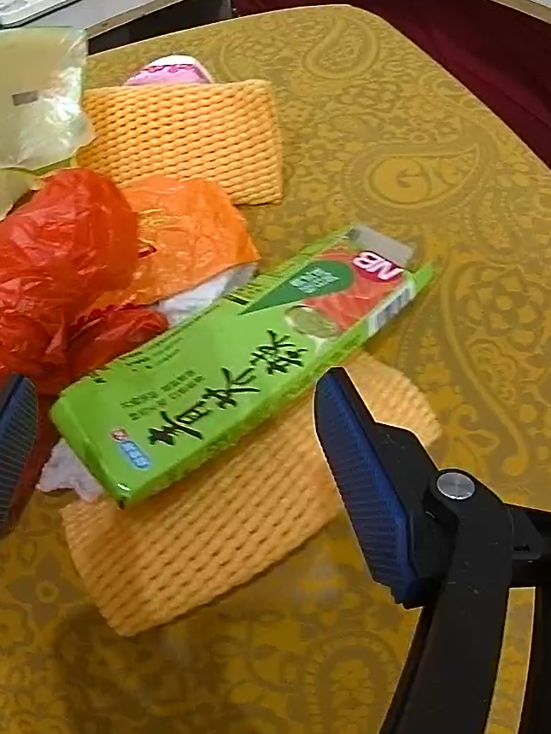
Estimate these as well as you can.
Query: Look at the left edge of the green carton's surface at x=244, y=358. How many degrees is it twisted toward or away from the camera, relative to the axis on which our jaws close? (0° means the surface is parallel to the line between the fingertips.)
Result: Away by 8 degrees
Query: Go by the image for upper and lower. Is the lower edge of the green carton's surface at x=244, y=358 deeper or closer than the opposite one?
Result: Closer
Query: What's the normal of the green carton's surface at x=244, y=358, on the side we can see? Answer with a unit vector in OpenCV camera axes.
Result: (-0.02, -0.67, -0.74)
